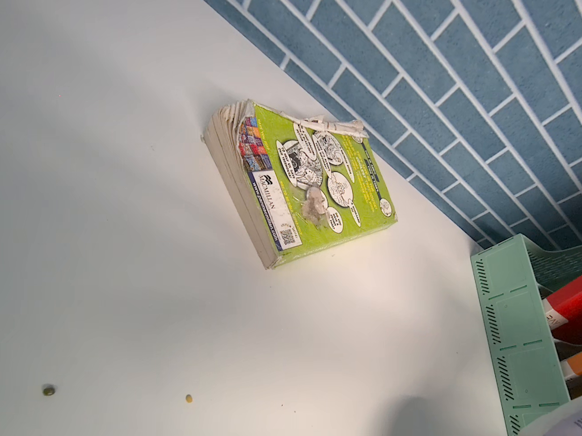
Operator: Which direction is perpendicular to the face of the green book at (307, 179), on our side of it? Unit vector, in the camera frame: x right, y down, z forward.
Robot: (0.56, -0.37, -0.74)
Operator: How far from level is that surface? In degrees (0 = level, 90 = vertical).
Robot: 7°.
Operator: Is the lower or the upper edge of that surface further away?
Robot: The upper edge.
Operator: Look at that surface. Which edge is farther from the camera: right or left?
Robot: The right edge.
